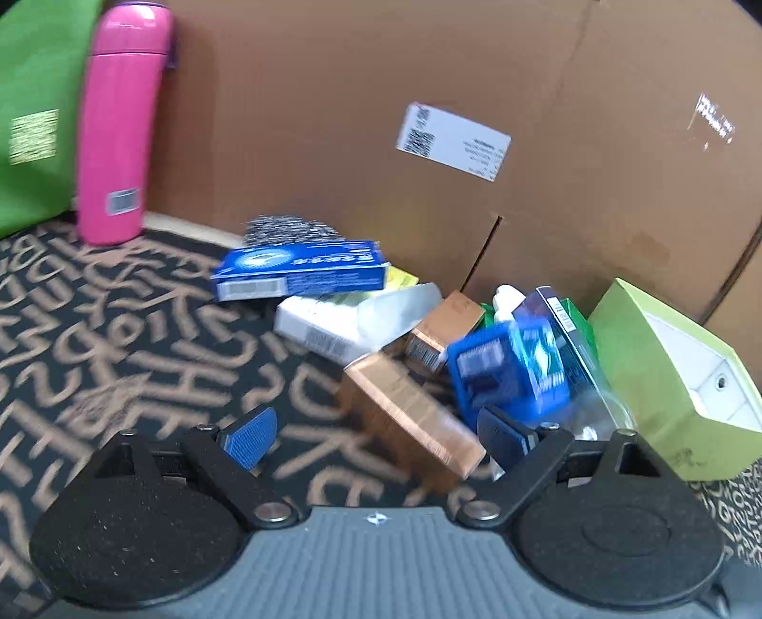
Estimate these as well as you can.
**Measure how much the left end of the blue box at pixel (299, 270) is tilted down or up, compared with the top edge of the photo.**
Down by 6°.

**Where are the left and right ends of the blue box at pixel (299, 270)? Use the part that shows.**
(211, 280) and (387, 263)

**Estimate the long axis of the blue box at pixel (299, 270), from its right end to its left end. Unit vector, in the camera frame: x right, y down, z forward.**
[-0.98, 0.09, -0.20]

